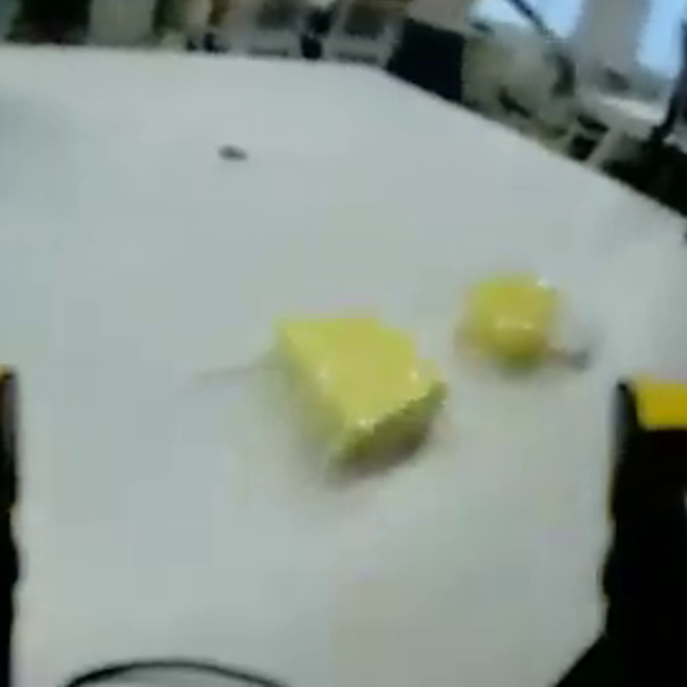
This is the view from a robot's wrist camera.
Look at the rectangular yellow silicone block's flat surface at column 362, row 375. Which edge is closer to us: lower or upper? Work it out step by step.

Normal (right, down, forward): (0.23, -0.72, -0.66)
Result: lower

